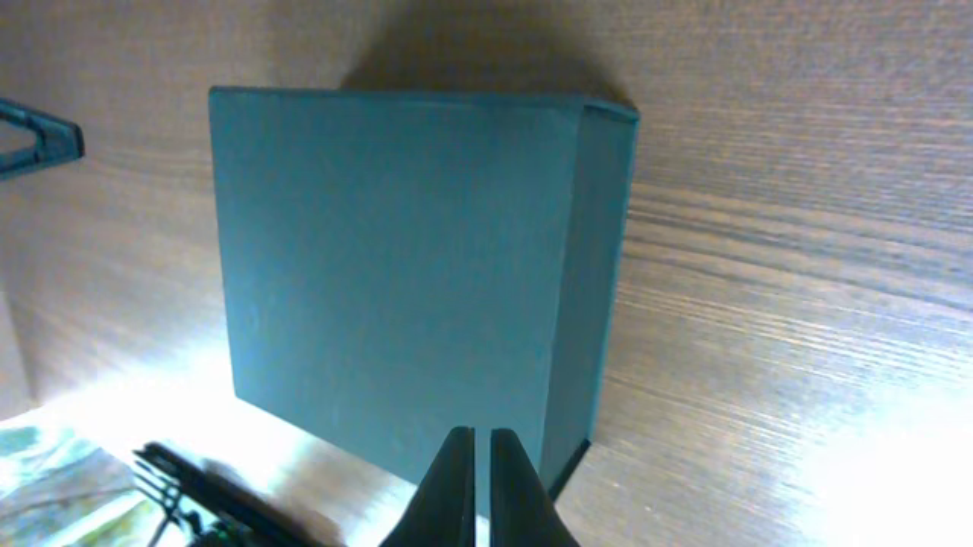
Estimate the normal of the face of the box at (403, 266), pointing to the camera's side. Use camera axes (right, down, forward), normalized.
x=-0.48, y=0.22, z=-0.85
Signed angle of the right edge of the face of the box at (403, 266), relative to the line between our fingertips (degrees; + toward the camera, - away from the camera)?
29
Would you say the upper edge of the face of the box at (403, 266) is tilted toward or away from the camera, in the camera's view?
toward
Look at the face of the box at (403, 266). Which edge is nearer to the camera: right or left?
right
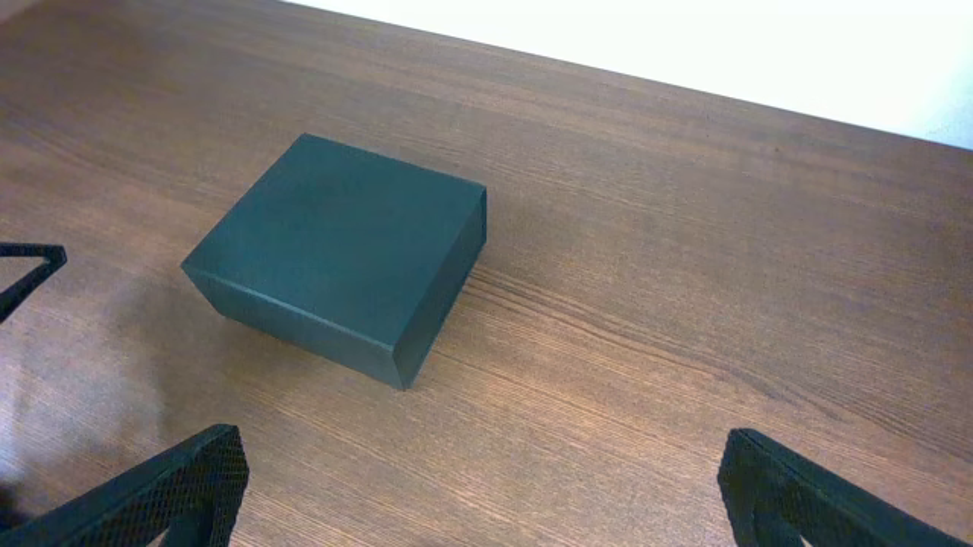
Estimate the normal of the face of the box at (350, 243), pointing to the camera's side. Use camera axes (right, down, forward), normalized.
x=0.01, y=-0.56, z=-0.83
